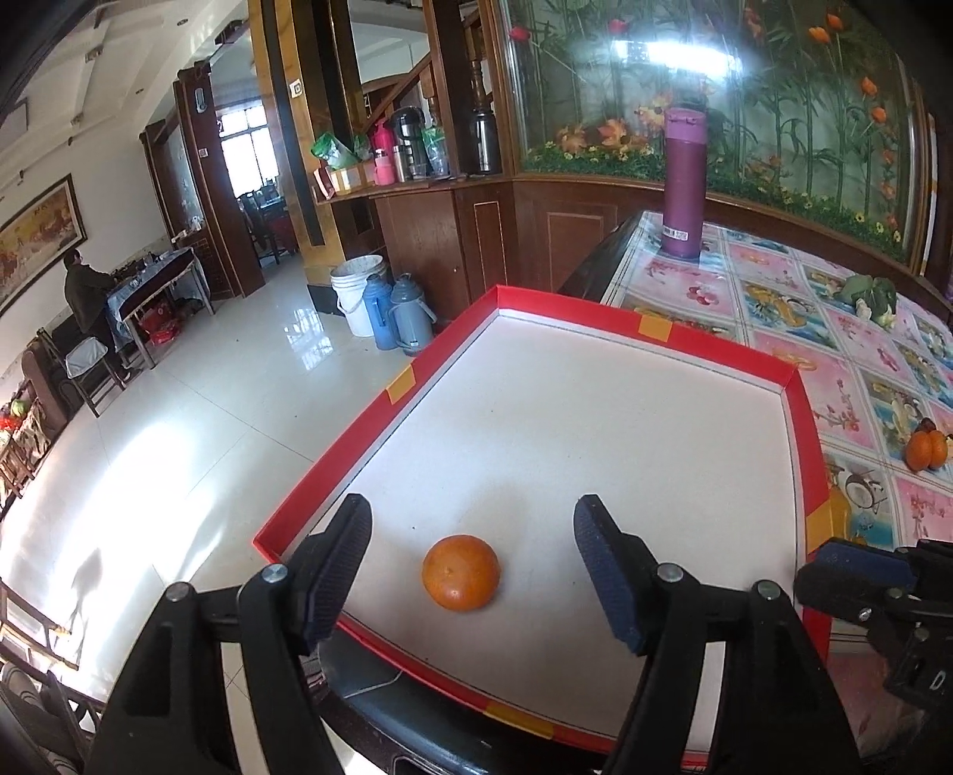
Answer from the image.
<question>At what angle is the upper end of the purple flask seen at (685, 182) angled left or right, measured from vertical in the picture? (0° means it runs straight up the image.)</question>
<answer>Right by 2°.</answer>
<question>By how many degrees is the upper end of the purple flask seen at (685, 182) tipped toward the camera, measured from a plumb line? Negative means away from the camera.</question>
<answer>-1</answer>
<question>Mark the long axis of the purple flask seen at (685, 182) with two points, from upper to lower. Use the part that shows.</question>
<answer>(685, 106) and (679, 258)</answer>
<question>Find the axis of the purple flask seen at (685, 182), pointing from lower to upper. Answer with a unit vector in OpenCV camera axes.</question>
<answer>[-0.11, -0.77, -0.62]</answer>
